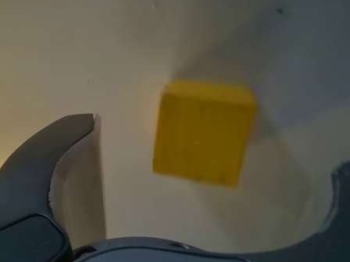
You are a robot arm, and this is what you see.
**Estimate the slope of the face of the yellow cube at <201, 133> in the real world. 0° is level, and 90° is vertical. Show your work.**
Normal (right, down, forward): x=-0.08, y=0.32, z=-0.95
Up: x=-0.10, y=0.33, z=-0.94
Result: 2°

